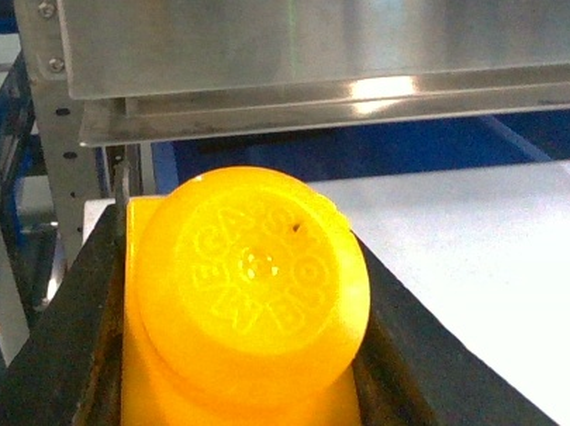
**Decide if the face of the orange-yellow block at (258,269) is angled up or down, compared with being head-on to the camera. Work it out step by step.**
Normal (right, down, forward): x=0.17, y=-0.43, z=-0.89
Result: Up

